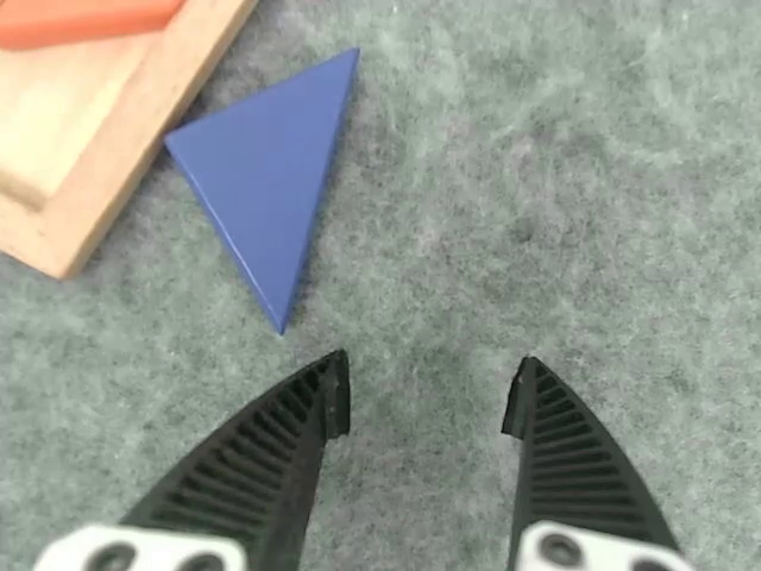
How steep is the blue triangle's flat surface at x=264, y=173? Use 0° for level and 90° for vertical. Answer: 2 degrees
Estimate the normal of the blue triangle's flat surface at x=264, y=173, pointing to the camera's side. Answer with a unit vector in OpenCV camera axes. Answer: [0.25, 0.02, -0.97]
